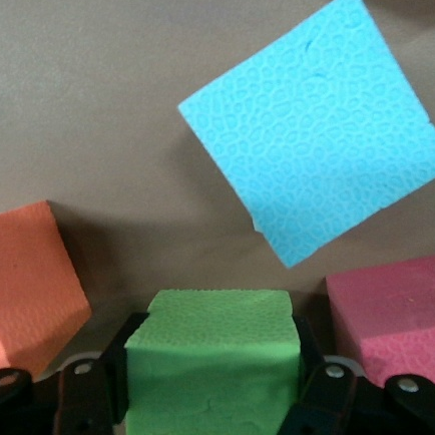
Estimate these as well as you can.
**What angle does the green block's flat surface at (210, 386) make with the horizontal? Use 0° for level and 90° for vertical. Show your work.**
Normal (right, down, forward): (-0.08, 0.12, -0.99)
Up: (-0.06, 0.20, -0.98)
Result: 5 degrees

